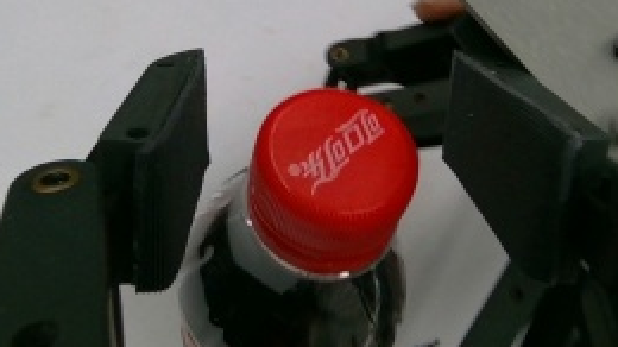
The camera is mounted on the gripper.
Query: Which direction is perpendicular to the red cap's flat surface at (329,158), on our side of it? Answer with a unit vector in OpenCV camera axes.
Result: (0.13, -0.45, -0.88)
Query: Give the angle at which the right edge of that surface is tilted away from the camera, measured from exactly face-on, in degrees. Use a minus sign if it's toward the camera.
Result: 10
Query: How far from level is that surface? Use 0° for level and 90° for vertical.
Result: 3°
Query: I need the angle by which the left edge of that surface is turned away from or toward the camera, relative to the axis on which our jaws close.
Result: 6° toward
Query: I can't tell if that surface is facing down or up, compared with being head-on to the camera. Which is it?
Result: up
